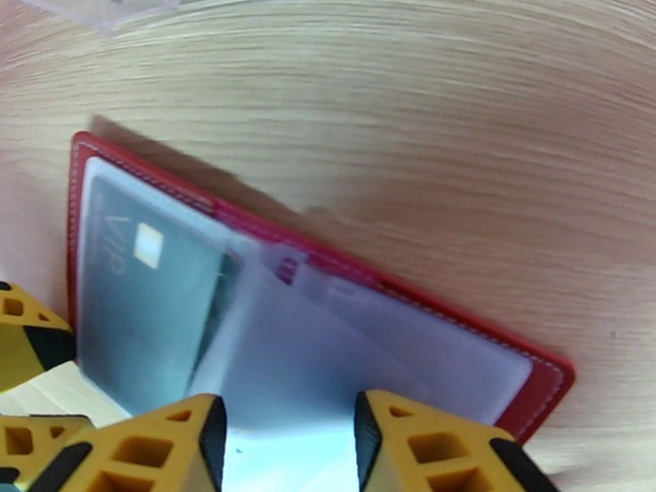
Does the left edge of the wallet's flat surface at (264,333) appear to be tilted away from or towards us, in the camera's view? away from us
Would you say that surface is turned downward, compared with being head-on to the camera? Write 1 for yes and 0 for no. 1
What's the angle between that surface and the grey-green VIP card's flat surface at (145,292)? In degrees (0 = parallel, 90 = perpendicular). 4 deg
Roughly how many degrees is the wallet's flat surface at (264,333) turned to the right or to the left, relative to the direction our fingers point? 21 deg to the left
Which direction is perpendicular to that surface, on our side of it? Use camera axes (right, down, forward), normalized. x=-0.25, y=0.28, z=-0.93
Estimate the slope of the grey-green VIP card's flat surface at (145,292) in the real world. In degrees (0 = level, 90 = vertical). 1 deg
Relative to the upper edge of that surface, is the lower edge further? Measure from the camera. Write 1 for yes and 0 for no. 1
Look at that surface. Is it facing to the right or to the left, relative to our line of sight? to the left
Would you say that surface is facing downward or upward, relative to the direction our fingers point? upward
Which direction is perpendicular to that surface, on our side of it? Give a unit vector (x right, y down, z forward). x=-0.31, y=0.29, z=-0.91
